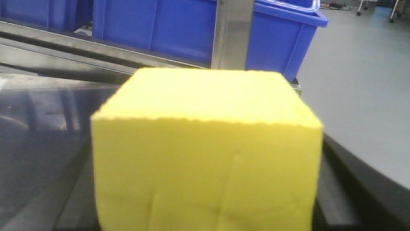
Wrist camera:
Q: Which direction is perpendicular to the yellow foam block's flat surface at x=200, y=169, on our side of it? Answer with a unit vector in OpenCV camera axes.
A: x=-0.02, y=0.49, z=-0.87
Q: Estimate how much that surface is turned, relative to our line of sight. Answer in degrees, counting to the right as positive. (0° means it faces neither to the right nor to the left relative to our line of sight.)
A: -2
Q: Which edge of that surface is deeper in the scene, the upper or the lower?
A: lower
